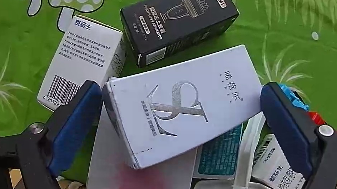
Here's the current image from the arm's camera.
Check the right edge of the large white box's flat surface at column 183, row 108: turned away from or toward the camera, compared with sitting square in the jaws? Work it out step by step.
Normal (right, down, forward): x=0.18, y=-0.20, z=-0.96
Line between the fingertips: x=1.00, y=0.01, z=-0.04
Result: away
